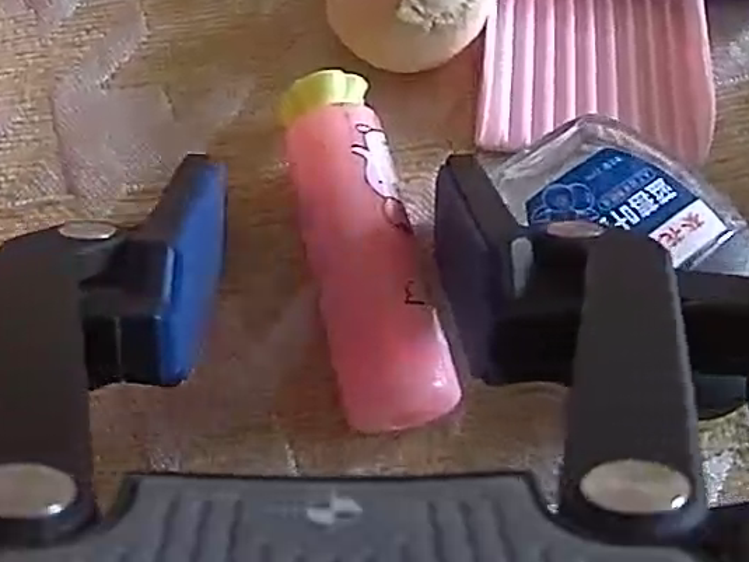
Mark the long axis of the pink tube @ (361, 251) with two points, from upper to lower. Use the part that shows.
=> (316, 71) and (407, 430)
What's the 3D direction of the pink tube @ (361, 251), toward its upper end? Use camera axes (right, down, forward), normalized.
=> (-0.23, -0.90, 0.38)
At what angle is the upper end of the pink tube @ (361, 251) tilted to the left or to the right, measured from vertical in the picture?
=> 14 degrees left
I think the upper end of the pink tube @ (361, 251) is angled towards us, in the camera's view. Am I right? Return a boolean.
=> false
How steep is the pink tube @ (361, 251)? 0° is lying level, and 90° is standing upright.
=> 5 degrees
